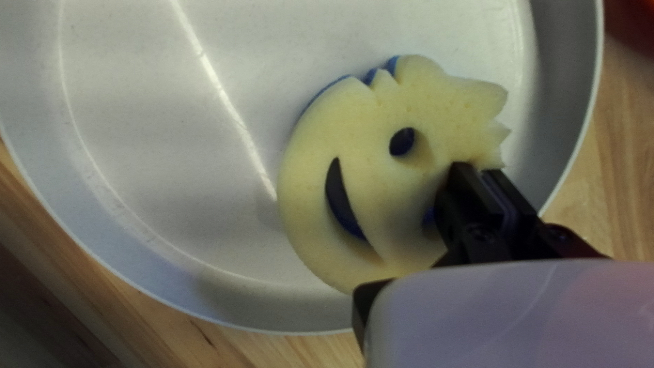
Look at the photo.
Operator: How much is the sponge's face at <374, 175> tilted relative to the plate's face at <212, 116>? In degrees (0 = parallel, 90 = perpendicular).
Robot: 12 deg
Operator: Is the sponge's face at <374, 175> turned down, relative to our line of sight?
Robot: yes
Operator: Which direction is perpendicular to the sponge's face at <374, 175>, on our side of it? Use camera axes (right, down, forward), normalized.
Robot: (-0.05, 0.22, -0.97)
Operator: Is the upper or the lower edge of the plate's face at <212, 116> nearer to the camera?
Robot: upper
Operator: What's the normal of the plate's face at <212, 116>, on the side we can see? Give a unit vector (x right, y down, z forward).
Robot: (0.05, 0.39, -0.92)
